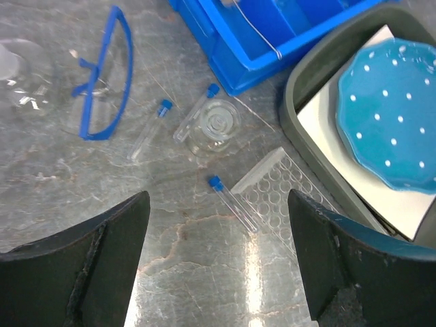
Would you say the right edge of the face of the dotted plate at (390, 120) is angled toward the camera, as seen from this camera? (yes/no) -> no
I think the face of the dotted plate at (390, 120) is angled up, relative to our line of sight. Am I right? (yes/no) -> yes
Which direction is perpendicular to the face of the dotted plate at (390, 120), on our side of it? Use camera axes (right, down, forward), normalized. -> x=0.12, y=-0.16, z=-0.98
